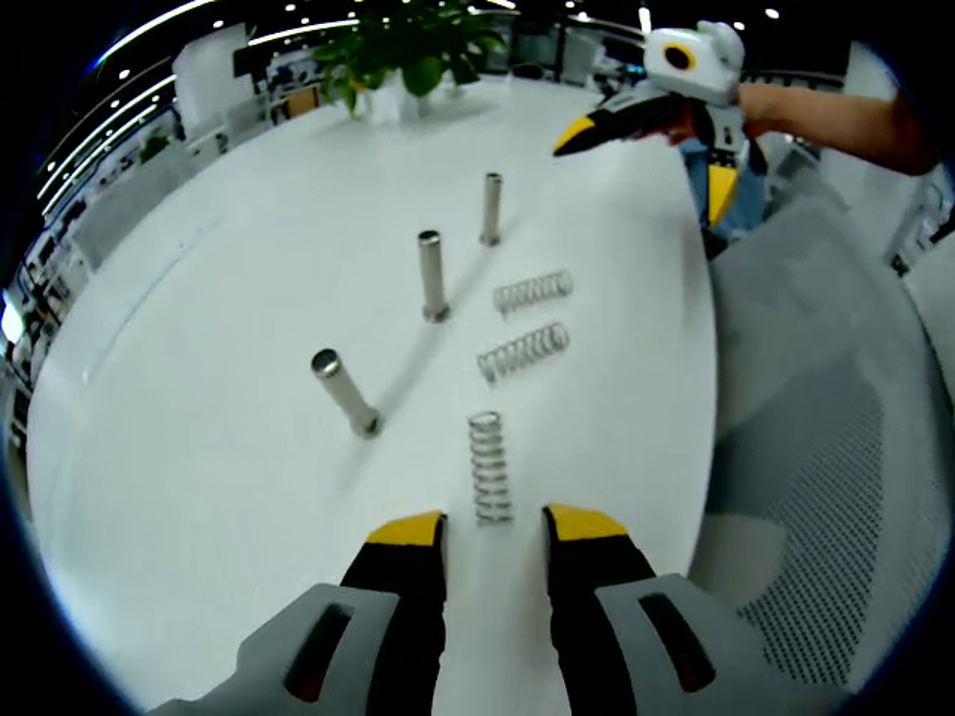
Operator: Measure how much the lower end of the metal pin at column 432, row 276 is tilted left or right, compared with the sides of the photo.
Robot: right by 6 degrees
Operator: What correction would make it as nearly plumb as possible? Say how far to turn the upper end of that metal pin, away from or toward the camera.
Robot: turn it away from the camera by 1 degree
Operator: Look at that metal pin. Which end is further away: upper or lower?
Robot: lower
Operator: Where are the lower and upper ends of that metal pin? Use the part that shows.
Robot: column 437, row 321 and column 428, row 230
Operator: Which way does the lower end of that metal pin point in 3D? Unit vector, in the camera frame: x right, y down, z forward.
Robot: (-0.03, 0.55, 0.83)
